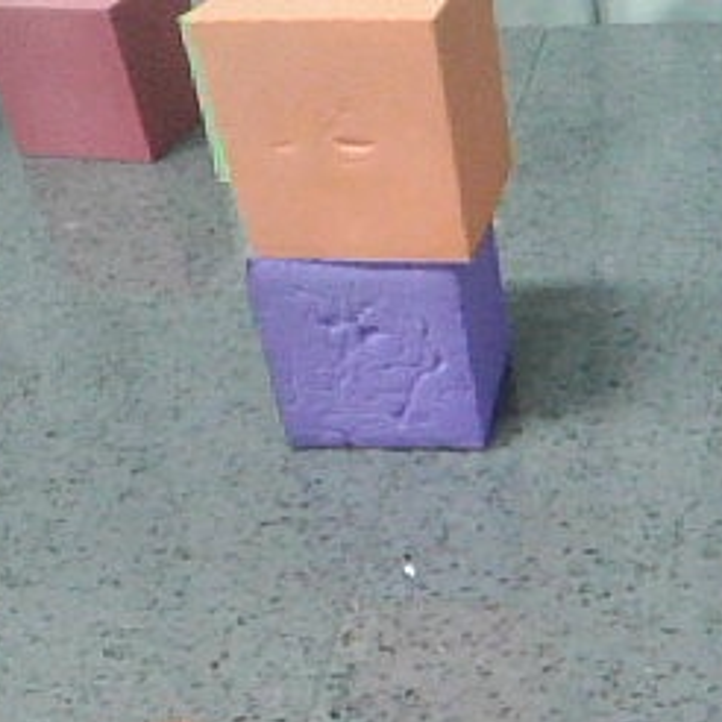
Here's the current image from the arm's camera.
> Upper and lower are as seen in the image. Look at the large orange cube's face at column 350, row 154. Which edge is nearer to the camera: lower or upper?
the upper edge
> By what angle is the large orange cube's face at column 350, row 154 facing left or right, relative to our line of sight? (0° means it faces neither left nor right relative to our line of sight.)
16° left
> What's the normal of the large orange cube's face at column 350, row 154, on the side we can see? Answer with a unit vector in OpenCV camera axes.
x=-0.25, y=0.54, z=-0.81
